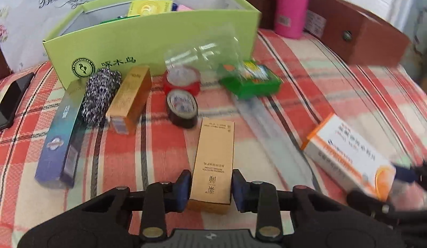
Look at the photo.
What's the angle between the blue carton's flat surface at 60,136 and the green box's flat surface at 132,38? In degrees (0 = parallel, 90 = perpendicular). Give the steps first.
Normal (right, down, forward): (0.03, -0.64, -0.77)
Other normal: (0.19, 0.79, -0.59)
Result: 88°
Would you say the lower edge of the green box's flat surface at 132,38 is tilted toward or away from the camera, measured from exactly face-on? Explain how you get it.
Normal (right, down, forward): (0.19, 0.79, -0.59)
Result: away from the camera
